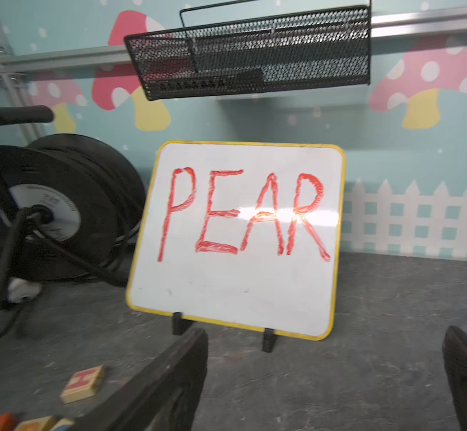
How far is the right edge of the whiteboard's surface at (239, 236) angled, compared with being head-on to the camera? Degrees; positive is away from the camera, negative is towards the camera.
-28

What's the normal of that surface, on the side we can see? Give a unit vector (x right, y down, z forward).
[-0.49, -0.17, -0.86]

